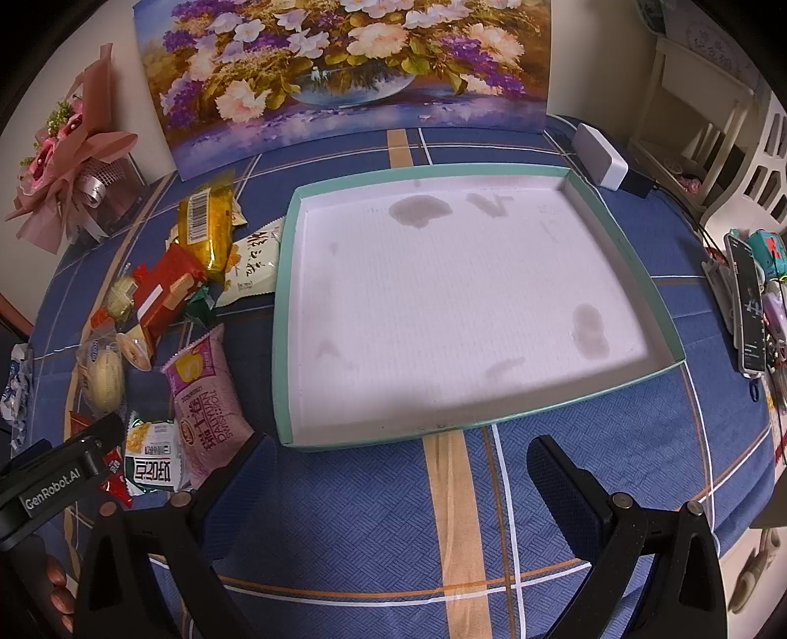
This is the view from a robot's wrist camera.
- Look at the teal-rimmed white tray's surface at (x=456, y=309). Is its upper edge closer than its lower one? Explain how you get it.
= Normal (right, down, forward): (-0.08, -0.49, -0.87)
Result: nope
